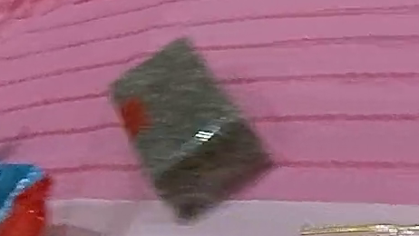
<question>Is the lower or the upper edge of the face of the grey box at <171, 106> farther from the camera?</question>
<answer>the upper edge</answer>
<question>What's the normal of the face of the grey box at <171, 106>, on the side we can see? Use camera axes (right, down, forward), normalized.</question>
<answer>x=-0.39, y=-0.63, z=-0.67</answer>
